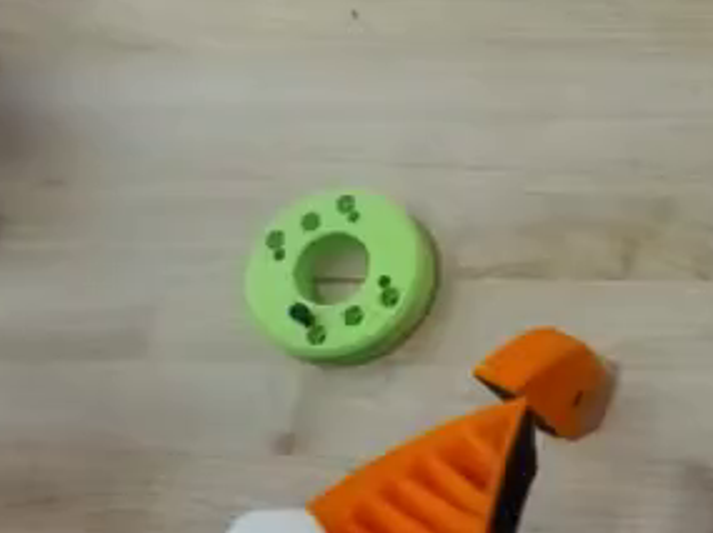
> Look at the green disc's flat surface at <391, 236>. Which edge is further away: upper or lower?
upper
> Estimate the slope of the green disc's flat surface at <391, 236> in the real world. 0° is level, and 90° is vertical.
0 deg
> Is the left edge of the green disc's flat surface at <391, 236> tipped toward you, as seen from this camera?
no
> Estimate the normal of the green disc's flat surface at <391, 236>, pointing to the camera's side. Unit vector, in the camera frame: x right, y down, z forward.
x=-0.42, y=-0.38, z=-0.83
